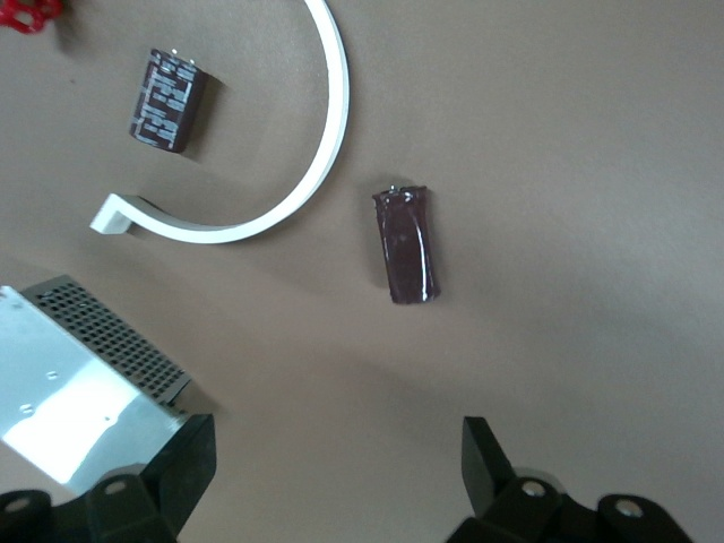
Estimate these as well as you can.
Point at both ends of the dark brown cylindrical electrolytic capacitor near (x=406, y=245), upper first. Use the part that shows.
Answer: (x=398, y=186) and (x=414, y=303)
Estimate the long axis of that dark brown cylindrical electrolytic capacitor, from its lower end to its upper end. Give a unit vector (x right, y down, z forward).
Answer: x=-0.15, y=-0.96, z=-0.23
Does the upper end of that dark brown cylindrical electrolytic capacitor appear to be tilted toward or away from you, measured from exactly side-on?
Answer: Toward me.
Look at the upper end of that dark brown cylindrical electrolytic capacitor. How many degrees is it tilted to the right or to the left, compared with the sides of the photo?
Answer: 7 degrees to the left.
